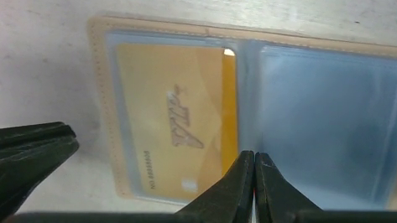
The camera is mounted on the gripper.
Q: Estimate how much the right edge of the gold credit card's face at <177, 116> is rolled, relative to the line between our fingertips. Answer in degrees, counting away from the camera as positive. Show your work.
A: Normal (right, down, forward): [-0.44, 0.41, -0.80]
Line between the fingertips: [0.98, 0.00, -0.18]
Result: -17
